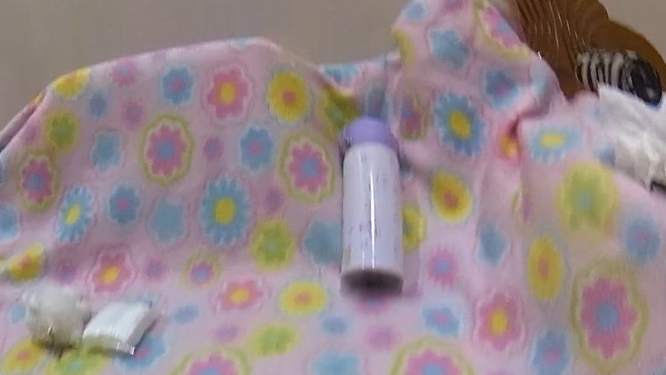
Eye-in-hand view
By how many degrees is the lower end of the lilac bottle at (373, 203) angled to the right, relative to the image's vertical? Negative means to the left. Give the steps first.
Ends: lower (374, 290); upper (368, 117)
Result: 2

